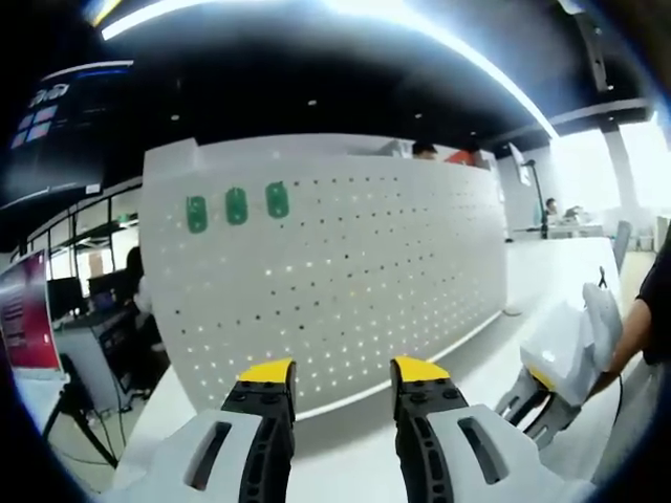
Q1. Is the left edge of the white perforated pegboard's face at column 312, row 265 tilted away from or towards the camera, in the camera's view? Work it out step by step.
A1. Normal (right, down, forward): [0.35, 0.00, -0.94]
Result: Towards

